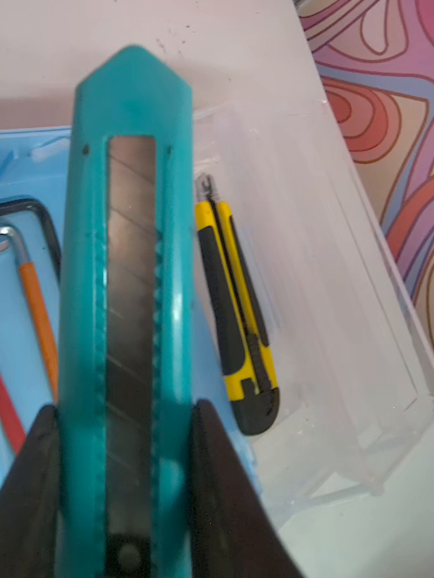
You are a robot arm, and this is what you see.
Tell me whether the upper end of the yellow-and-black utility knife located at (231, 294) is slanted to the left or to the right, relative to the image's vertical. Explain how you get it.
Ends: upper (202, 174); lower (264, 433)
Result: To the left.
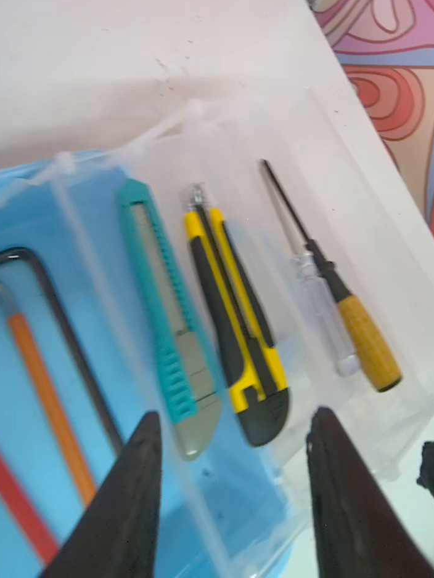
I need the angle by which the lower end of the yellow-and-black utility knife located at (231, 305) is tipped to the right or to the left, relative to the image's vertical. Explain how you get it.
Ends: lower (276, 439); upper (191, 186)
Result: To the right by 19°.
